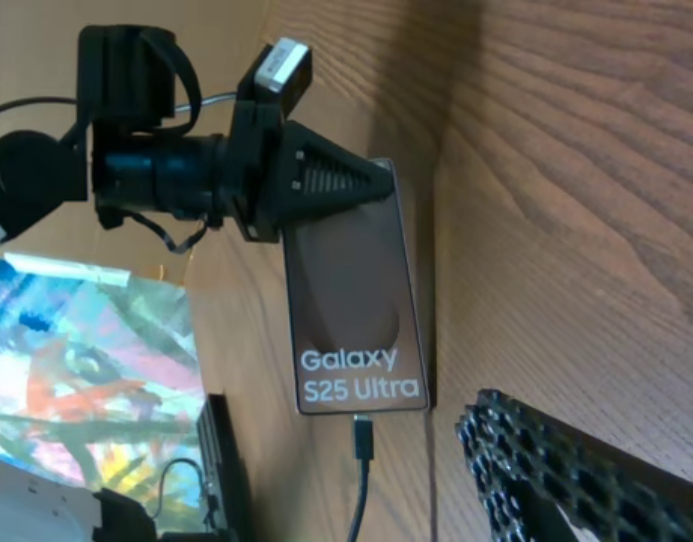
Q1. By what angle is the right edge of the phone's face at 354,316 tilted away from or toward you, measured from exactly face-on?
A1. away by 9°

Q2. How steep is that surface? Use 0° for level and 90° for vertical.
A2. 65°

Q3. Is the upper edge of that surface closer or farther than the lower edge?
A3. farther

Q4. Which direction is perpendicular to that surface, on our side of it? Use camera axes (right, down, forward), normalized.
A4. x=0.14, y=-0.24, z=-0.96

